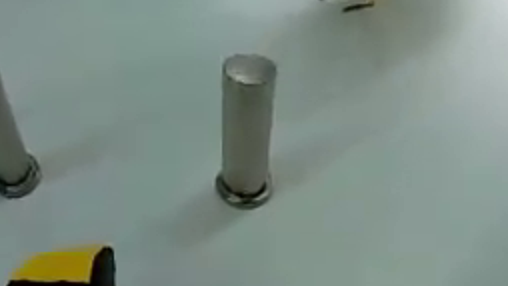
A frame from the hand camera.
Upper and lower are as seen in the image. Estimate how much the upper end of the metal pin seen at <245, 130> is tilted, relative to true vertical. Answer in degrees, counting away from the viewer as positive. -1
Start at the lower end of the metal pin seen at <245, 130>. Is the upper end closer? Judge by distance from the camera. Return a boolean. true
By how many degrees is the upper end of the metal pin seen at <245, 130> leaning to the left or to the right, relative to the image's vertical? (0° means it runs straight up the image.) 2 degrees to the right
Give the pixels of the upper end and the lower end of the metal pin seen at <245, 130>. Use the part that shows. <249, 54> and <244, 206>
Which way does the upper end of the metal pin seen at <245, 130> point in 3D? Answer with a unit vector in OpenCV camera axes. [0.04, -0.71, -0.71]
